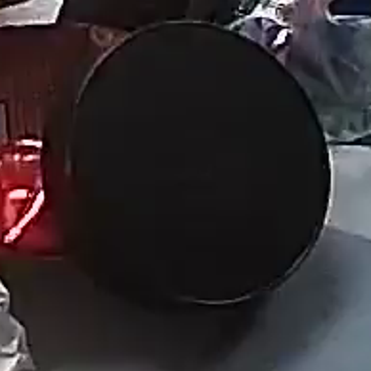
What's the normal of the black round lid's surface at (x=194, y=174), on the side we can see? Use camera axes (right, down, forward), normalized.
(0.45, -0.18, -0.87)
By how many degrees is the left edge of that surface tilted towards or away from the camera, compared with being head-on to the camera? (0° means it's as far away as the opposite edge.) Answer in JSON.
{"direction": "towards", "degrees": 28}
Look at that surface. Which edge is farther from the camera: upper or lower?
The upper edge
